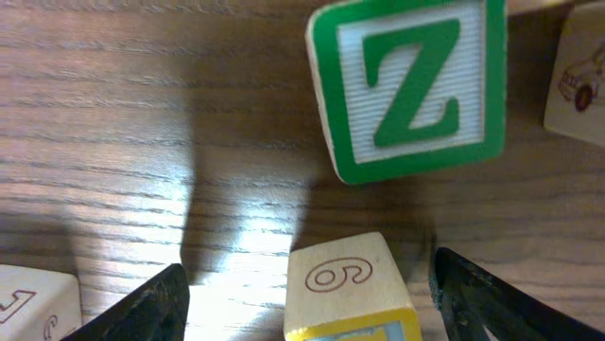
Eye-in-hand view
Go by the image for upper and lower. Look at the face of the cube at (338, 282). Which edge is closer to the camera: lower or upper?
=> The lower edge.
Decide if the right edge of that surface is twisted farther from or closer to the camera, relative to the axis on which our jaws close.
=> Closer to the camera.
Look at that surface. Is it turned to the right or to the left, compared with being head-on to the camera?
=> To the left.
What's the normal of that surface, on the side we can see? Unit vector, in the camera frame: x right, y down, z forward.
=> [-0.27, -0.90, -0.36]
